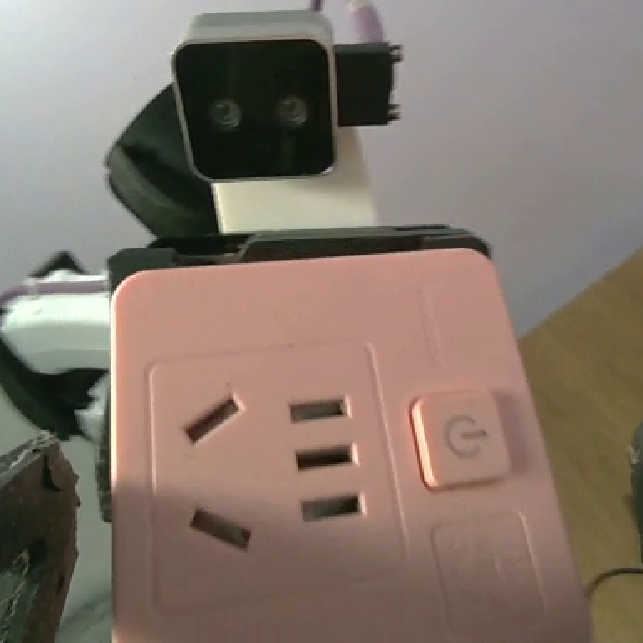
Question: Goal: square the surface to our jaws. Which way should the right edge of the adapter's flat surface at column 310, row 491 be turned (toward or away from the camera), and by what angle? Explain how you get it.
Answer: Normal (right, down, forward): [0.12, -0.33, -0.94]
Line between the fingertips: [1.00, -0.01, -0.05]
Result: Turn it toward the camera by 10 degrees.

